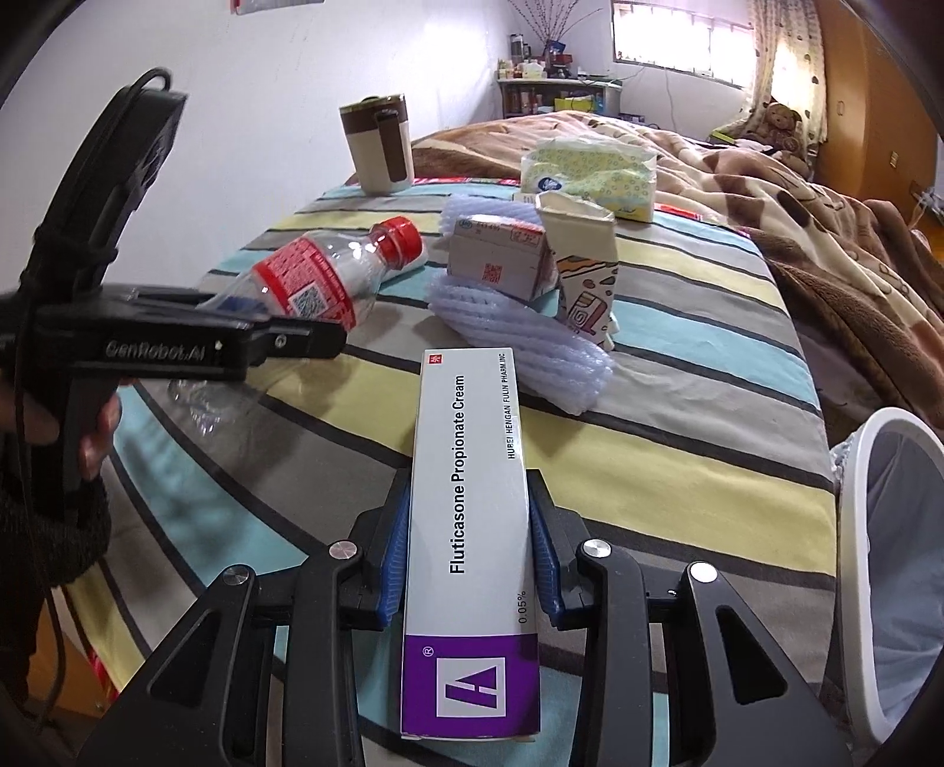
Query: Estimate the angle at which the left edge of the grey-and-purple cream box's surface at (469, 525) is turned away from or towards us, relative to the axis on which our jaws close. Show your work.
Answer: Normal (right, down, forward): x=-0.05, y=-0.66, z=-0.75
Line between the fingertips: x=1.00, y=0.00, z=0.02
Result: away from us by 4°
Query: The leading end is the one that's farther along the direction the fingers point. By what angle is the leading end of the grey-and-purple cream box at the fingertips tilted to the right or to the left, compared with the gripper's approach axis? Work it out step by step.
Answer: Ends: upper (466, 348); lower (471, 739)
Axis, lower to upper (right, down, forward): x=-0.02, y=-0.74, z=0.67
Fingers: x=-0.02, y=-0.24, z=0.97
Result: to the left by 1°
